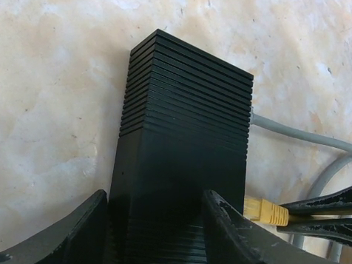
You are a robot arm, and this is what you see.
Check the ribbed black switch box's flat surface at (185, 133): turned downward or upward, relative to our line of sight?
Up
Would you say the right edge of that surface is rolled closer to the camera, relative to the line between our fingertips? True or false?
False
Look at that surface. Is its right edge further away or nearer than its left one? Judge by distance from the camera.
Further away
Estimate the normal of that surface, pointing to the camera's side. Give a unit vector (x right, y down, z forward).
[0.53, -0.20, -0.83]
